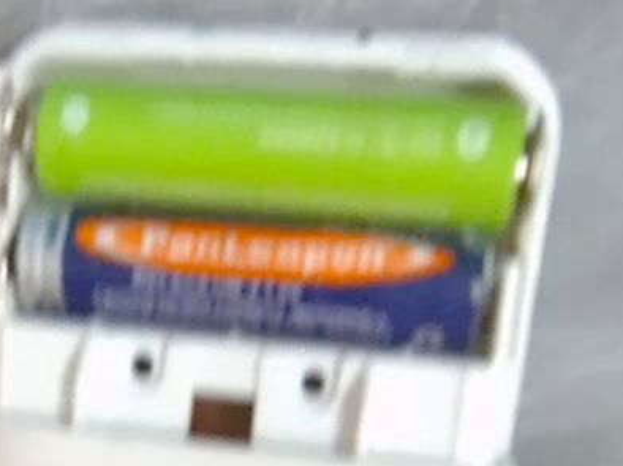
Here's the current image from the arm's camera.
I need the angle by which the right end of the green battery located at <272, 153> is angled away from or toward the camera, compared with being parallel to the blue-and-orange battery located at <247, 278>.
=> away from the camera by 1 degree
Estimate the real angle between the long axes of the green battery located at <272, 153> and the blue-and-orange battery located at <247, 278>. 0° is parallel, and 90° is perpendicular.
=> 1 degree
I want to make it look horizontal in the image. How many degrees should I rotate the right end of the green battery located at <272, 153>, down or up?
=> turn it up by 4 degrees
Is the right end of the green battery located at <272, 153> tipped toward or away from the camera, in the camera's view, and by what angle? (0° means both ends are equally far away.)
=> toward the camera by 6 degrees
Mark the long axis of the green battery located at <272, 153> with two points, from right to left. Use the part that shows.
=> <525, 172> and <32, 136>
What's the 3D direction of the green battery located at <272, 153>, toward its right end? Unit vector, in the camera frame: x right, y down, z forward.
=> (0.99, 0.10, -0.06)
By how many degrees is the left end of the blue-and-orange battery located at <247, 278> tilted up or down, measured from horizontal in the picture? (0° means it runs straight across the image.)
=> up by 6 degrees
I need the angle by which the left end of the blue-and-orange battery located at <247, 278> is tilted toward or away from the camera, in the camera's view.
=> away from the camera by 8 degrees
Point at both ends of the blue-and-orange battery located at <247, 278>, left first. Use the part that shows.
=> <13, 255> and <492, 302>
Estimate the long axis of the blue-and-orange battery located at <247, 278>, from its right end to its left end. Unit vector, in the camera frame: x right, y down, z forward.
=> (-0.99, -0.10, 0.08)
